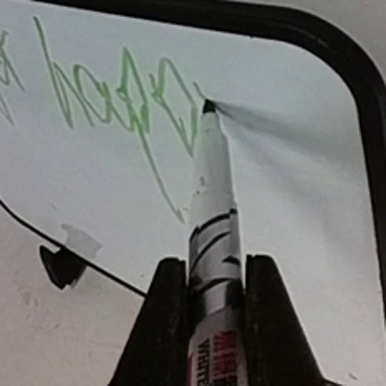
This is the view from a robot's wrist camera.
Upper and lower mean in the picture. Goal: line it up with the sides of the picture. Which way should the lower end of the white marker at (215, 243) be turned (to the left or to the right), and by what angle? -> Turn it 1 degree left.
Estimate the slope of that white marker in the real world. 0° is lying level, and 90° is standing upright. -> 26 degrees.
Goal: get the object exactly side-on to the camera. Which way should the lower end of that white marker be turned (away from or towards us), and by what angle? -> Turn it 52 degrees away from us.
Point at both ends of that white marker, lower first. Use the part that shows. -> (216, 385) and (213, 101)
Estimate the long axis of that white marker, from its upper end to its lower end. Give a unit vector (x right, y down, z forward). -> (-0.03, 0.60, -0.80)
